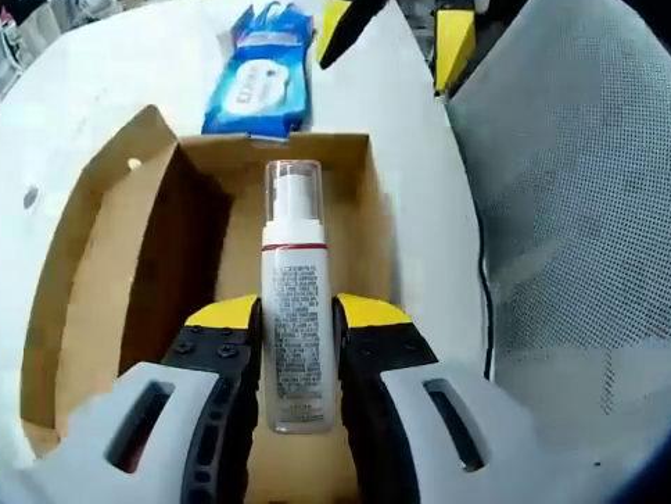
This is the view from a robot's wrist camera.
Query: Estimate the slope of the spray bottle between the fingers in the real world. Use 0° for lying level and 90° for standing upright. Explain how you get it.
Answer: Ends: upper (294, 161); lower (302, 433)
Axis, lower to upper (right, down, forward): x=-0.07, y=-0.98, z=0.21
Up: x=0.05, y=-0.36, z=-0.93
Result: 9 degrees
